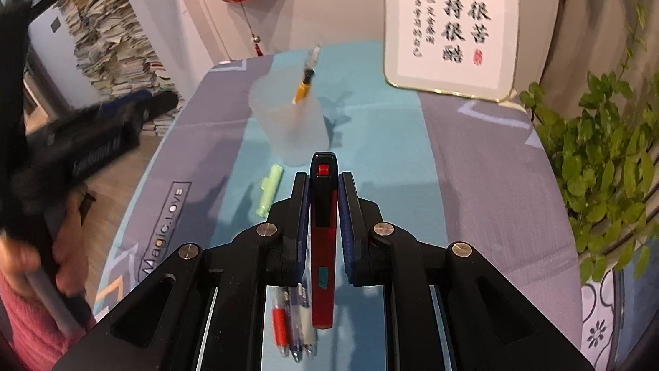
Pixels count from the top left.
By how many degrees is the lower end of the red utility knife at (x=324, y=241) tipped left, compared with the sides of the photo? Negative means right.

0

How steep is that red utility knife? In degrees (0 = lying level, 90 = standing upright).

45°

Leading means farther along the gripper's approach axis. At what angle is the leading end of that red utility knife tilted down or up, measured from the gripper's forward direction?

75° up

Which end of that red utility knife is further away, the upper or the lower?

the lower end

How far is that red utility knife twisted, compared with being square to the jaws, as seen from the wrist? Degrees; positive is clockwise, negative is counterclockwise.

0

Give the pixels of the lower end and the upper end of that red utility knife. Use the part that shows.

(x=323, y=329) and (x=324, y=152)

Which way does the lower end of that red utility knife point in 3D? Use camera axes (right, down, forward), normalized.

x=-0.01, y=0.96, z=0.28

